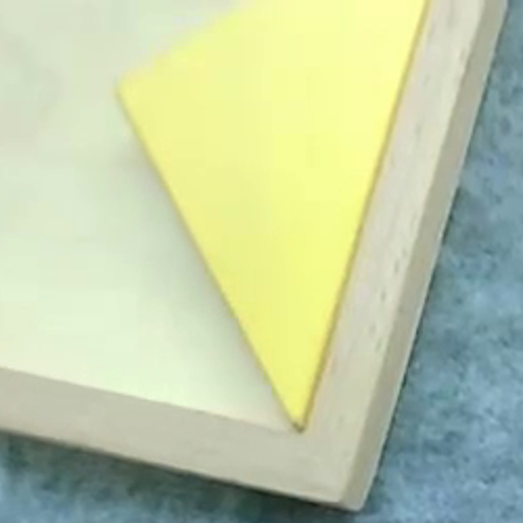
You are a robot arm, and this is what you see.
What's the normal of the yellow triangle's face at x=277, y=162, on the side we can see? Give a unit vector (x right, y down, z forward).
(-0.46, -0.38, -0.81)

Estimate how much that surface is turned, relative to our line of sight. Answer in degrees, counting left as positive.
29

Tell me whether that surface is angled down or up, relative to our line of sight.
Up

